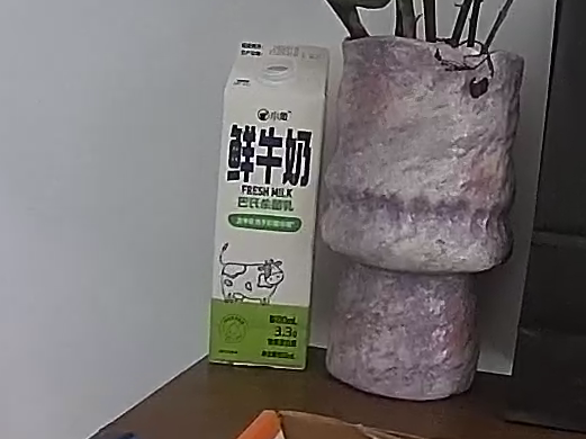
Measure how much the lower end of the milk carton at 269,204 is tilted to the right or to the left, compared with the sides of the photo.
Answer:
To the left by 4°
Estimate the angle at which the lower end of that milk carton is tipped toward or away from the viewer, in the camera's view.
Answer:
Away from the viewer by 7°
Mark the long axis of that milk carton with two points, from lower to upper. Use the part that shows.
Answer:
261,365 and 281,44
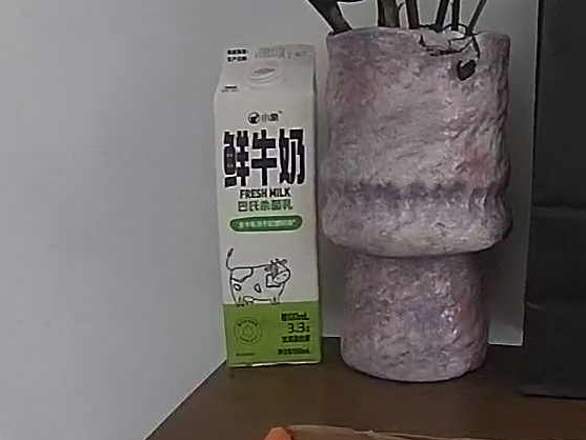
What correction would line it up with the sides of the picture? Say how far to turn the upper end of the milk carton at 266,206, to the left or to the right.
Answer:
Turn it to the right by 3°
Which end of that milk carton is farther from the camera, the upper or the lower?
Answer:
The lower end
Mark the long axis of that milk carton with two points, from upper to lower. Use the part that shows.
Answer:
259,46 and 279,367
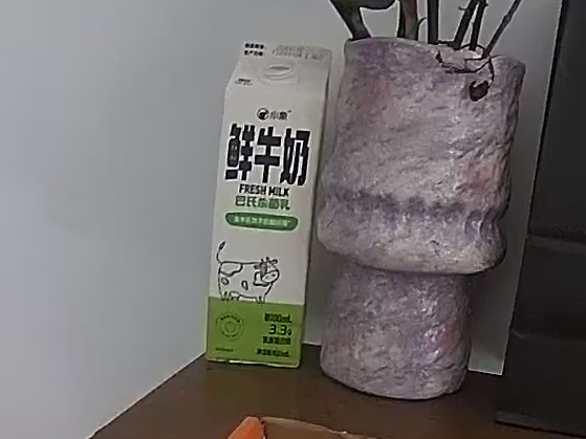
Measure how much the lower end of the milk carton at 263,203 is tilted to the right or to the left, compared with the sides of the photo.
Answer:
To the left by 6°
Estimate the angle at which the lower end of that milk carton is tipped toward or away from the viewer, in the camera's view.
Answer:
Away from the viewer by 7°
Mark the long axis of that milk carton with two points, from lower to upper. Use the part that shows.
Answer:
249,363 and 285,43
